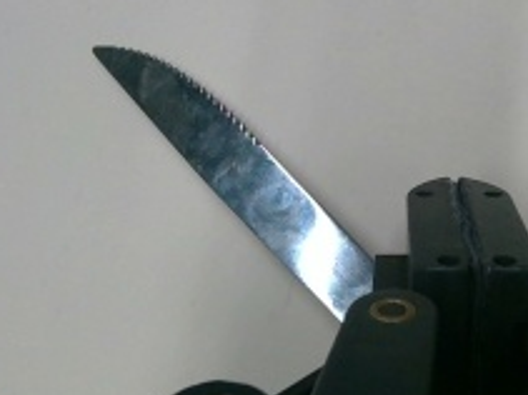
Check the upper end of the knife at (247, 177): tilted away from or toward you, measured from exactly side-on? away from me
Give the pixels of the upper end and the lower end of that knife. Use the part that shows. (108, 36) and (364, 296)
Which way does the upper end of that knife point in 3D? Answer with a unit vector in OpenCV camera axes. x=-0.60, y=-0.63, z=0.50
